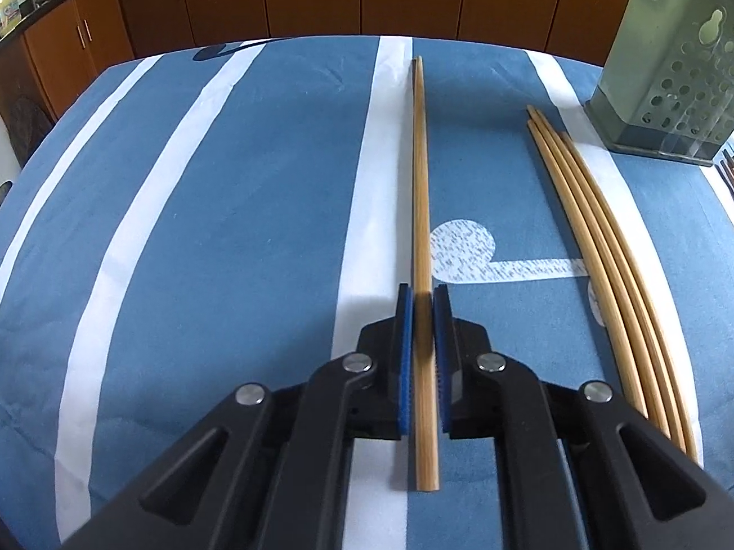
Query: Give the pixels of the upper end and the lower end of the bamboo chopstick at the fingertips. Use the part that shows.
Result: <418, 57> and <427, 491>
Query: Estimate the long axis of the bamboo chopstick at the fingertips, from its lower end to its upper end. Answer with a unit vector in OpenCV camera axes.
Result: x=0.07, y=-0.87, z=0.48
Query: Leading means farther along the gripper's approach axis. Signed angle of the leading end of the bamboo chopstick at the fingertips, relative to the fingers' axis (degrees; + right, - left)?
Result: -1
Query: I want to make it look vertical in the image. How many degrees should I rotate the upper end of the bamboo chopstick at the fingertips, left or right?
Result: Turn it right by 1 deg.
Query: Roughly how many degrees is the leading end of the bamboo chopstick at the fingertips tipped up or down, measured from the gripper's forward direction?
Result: Up by 35 deg.
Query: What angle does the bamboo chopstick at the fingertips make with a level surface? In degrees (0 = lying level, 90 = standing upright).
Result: 1 deg.
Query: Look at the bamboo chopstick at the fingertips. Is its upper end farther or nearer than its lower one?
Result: Farther.
